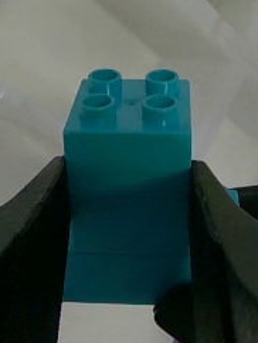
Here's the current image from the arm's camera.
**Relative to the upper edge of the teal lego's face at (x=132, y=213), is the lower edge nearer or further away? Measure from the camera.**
further away

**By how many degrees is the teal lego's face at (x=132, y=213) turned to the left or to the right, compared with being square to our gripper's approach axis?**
left by 1°

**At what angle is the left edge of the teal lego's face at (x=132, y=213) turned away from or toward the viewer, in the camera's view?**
away by 4°

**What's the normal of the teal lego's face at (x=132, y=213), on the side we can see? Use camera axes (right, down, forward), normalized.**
[-0.06, 0.55, -0.83]

